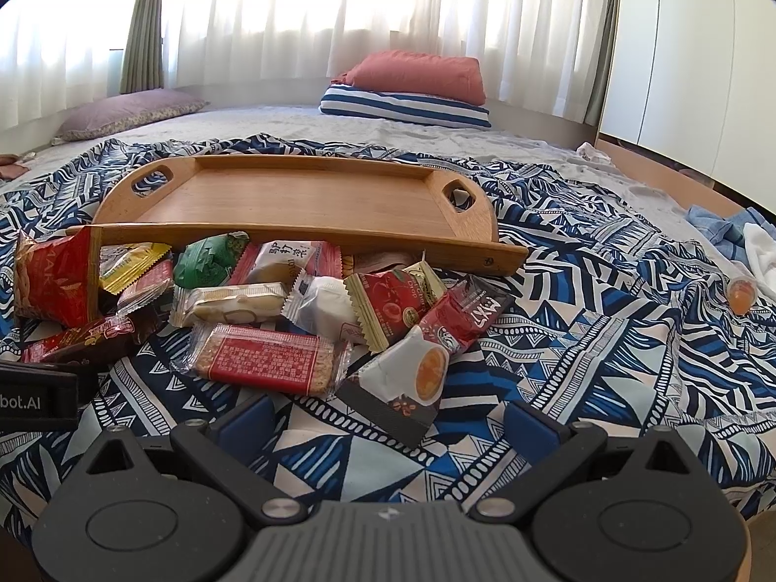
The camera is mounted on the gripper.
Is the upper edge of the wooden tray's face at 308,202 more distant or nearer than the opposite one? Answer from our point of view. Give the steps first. Normal (right, down, forward): [0.13, -0.83, -0.54]
Result: More distant
